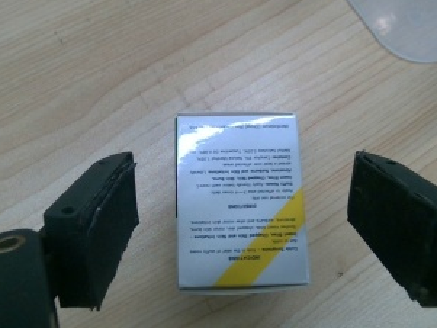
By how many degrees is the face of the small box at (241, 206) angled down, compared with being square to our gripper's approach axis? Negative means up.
-29

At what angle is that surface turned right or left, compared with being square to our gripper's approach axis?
Right by 2°

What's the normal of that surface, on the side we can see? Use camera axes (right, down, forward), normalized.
(0.05, -0.16, -0.99)

